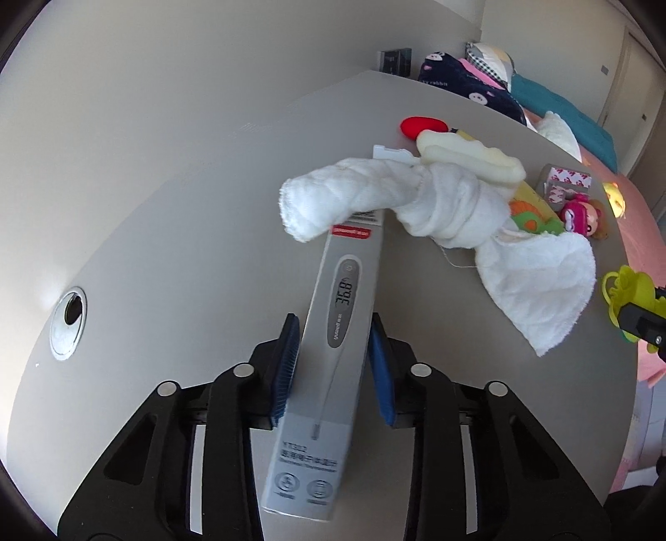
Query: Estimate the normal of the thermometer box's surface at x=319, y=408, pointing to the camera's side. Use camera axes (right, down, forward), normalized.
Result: (0.00, -0.56, -0.83)
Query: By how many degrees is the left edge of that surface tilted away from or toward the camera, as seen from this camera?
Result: 3 degrees away
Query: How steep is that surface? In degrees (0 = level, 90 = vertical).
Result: 3 degrees
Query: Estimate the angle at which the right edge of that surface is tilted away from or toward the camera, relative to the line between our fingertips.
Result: 1 degree toward
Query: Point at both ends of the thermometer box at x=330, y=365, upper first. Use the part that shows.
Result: x=362, y=206 and x=295, y=518
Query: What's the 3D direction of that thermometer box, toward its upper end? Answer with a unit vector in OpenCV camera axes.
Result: (0.20, -0.83, 0.53)
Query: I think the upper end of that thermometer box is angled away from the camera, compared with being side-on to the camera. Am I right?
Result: yes
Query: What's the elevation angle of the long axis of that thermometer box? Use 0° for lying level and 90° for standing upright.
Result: 1 degree
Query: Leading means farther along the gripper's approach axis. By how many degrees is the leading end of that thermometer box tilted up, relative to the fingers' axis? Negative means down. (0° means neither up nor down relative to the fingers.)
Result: 41
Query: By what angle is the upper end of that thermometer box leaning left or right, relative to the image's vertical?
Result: 12 degrees right
